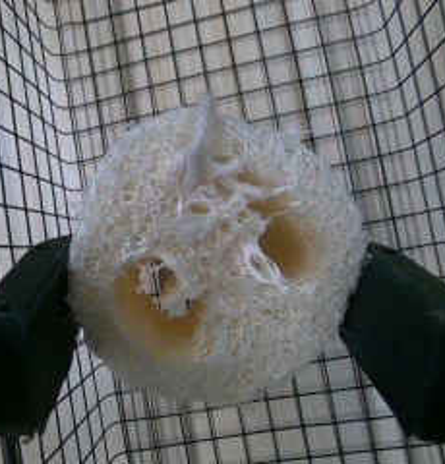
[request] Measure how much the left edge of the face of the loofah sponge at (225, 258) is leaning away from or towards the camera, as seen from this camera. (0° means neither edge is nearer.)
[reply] towards by 12°
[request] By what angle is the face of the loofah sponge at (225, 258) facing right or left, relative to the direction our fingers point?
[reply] right by 4°
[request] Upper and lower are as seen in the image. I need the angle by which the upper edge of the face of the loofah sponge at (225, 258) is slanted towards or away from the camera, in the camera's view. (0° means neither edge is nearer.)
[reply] towards by 4°
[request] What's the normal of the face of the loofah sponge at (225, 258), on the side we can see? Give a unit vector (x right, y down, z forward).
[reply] x=0.20, y=0.00, z=-0.98
